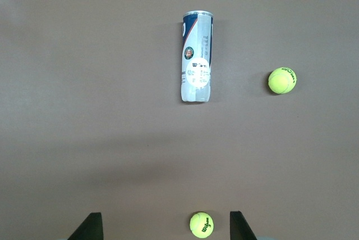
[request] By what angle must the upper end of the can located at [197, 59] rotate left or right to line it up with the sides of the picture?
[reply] Turn it 1 degree left.
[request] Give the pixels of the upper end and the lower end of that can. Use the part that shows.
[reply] [198, 10] and [196, 101]
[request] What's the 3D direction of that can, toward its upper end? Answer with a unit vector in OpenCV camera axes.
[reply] (0.02, -1.00, -0.01)
